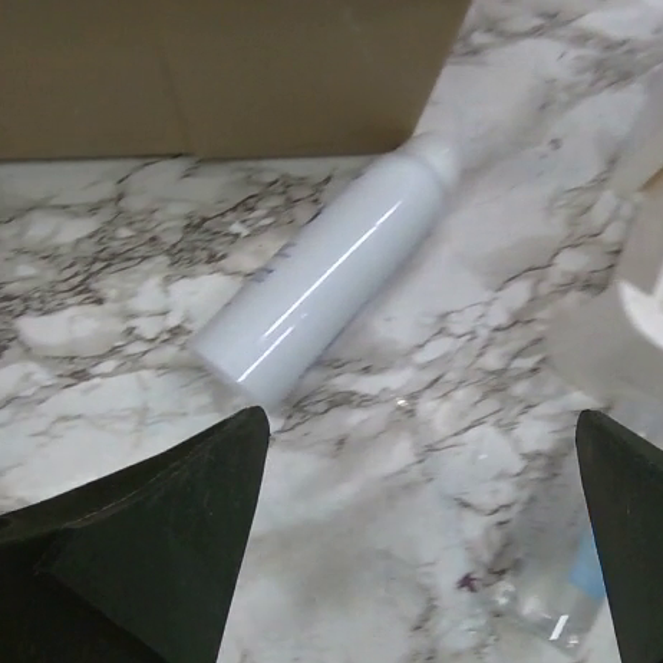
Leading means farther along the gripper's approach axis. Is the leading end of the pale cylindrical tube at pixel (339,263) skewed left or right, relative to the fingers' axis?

right

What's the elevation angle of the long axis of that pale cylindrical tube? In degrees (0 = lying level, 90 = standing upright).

0 degrees

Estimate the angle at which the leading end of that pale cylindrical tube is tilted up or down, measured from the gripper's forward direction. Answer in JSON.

{"direction": "up", "degrees": 14}

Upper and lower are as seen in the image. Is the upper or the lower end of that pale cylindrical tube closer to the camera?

lower

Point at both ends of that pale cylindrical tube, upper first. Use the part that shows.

(450,144) and (227,383)

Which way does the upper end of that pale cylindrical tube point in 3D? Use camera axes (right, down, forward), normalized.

x=0.63, y=-0.73, z=0.26

